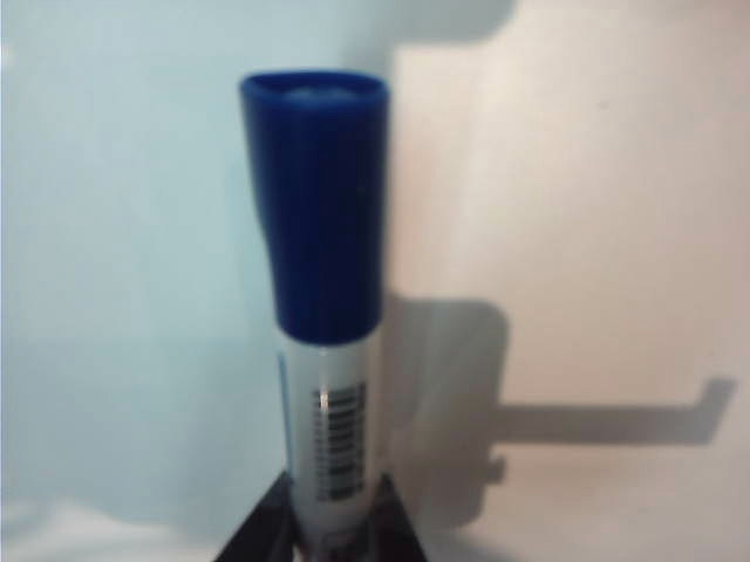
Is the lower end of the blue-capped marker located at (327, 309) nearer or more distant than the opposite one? More distant
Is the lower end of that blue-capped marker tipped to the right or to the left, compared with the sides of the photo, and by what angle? To the right by 3°
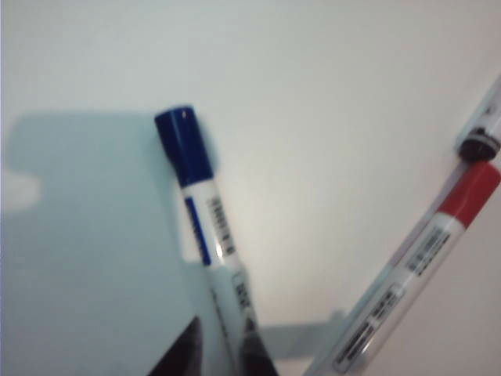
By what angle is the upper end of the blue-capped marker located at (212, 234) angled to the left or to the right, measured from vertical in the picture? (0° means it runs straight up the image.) To the left by 17°
